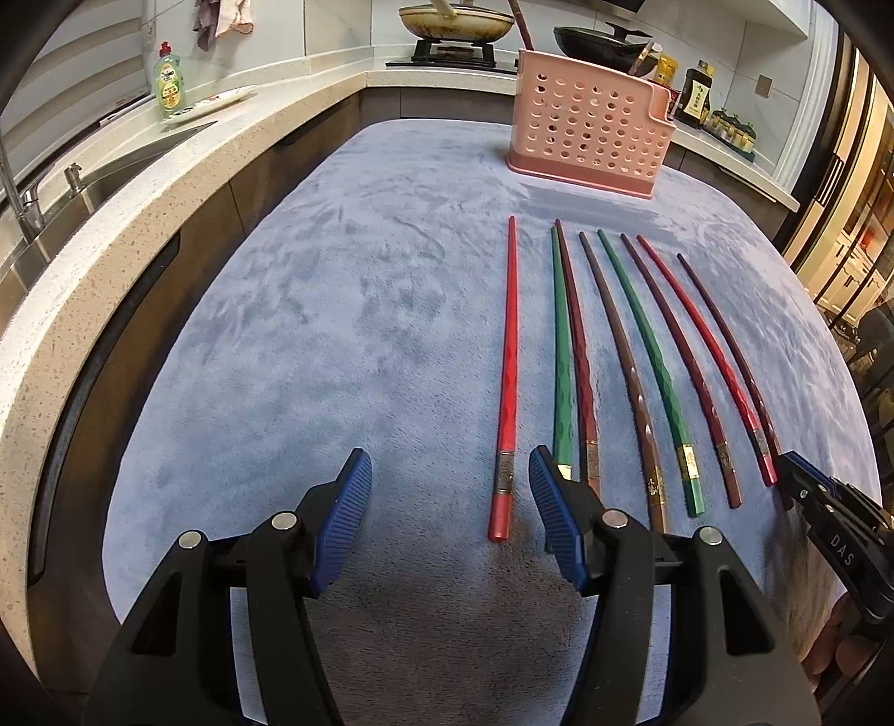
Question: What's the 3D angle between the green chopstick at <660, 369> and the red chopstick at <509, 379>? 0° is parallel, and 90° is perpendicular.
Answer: 6°

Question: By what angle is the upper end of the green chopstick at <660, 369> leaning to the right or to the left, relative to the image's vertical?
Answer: left by 19°

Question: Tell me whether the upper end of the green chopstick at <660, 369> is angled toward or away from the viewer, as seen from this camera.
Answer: away

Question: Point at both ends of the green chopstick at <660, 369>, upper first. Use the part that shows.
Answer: <598, 230> and <698, 515>

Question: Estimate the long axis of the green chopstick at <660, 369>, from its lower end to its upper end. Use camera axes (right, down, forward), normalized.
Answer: x=0.04, y=-0.80, z=0.59

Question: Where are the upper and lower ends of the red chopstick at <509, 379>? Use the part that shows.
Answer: <511, 216> and <498, 541>

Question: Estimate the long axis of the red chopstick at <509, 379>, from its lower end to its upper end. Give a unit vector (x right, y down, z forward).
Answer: x=0.14, y=-0.80, z=0.58

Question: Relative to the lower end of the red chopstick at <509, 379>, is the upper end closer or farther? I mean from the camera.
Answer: farther

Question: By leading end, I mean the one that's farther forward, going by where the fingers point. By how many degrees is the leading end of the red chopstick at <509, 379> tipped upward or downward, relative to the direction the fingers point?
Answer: up by 39°

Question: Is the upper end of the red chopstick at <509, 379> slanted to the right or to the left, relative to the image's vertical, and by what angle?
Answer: right by 2°

